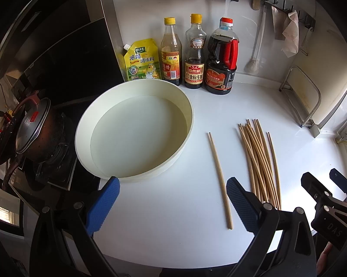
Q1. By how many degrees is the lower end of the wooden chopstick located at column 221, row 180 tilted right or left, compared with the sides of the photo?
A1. 13 degrees right

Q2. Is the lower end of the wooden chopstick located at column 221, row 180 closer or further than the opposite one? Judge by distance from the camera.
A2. Closer

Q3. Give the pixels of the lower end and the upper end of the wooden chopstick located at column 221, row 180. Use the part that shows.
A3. column 230, row 229 and column 208, row 132

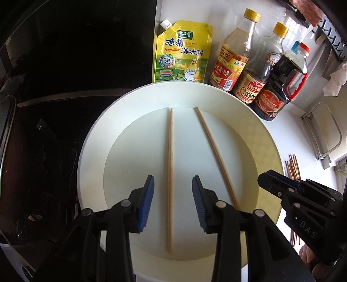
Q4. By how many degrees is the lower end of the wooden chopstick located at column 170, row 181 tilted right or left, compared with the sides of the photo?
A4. 0 degrees

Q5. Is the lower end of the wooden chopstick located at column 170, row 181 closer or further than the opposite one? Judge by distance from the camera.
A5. Closer

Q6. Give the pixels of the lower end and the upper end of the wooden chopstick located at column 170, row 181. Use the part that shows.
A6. column 170, row 253 and column 171, row 107

